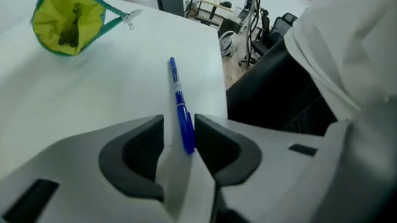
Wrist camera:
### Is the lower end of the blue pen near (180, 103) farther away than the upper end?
no

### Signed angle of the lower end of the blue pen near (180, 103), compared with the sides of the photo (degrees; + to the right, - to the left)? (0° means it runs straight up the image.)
12

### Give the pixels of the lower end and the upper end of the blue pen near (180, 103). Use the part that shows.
(192, 154) and (171, 57)

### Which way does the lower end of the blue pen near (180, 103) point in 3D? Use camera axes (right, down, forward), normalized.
x=0.27, y=0.89, z=-0.36

